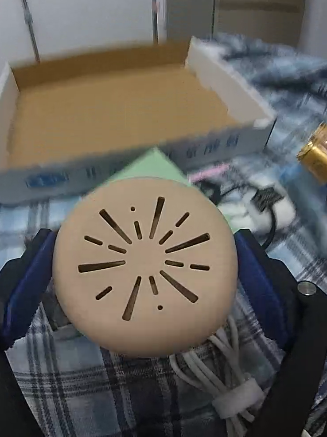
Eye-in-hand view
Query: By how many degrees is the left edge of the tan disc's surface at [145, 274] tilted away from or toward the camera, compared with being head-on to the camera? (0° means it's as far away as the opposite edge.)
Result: 0 degrees
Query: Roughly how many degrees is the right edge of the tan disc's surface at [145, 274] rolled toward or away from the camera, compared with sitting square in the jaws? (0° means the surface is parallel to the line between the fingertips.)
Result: 1 degree toward
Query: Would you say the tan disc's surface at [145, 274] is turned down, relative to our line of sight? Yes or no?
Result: no
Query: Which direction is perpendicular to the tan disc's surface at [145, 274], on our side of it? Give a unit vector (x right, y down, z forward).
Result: (0.05, -0.45, -0.89)
